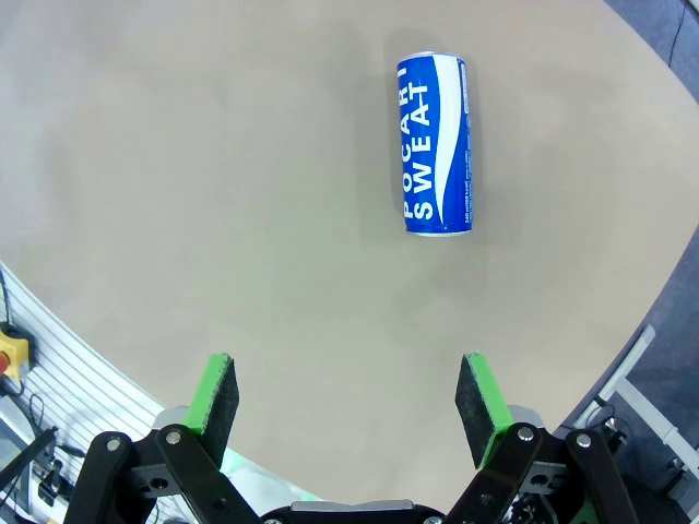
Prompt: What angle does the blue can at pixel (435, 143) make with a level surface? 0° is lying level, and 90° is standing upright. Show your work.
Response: Ends: lower (436, 235); upper (430, 51)
Axis, upper to lower (right, down, forward): x=0.04, y=0.98, z=0.19
Up: x=-0.05, y=0.20, z=-0.98
Result: 0°

